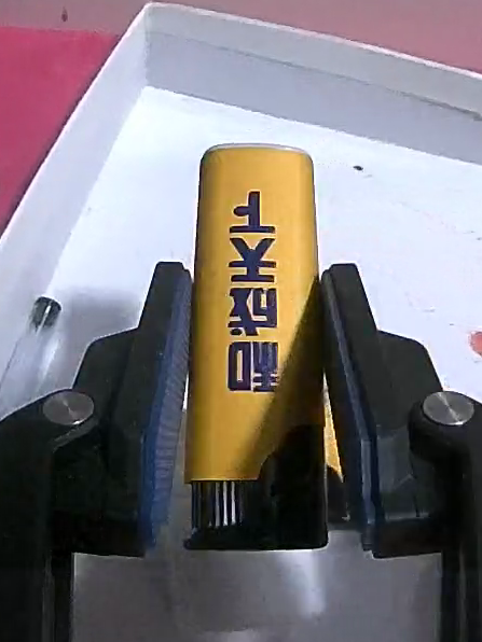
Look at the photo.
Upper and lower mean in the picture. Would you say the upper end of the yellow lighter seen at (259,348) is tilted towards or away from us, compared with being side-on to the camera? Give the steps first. Ends: upper (257,145); lower (260,549)
Axis, lower to upper (right, down, forward): [0.00, -0.96, 0.29]
Result: Away.
